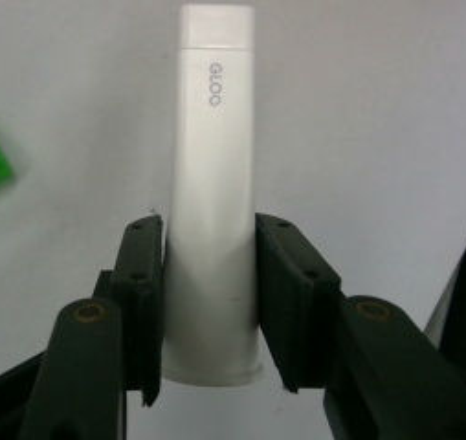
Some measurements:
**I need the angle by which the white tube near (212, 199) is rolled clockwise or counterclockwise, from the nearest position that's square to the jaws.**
0°

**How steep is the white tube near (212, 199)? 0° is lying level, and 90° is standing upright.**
3°

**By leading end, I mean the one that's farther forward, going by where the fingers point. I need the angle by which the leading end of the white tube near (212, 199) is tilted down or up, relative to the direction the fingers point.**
69° up

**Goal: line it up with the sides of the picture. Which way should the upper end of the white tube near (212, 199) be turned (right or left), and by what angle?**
0°

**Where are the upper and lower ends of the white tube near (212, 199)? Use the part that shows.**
(210, 5) and (213, 386)

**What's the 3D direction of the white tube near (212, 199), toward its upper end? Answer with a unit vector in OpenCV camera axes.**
x=-0.01, y=-1.00, z=0.07

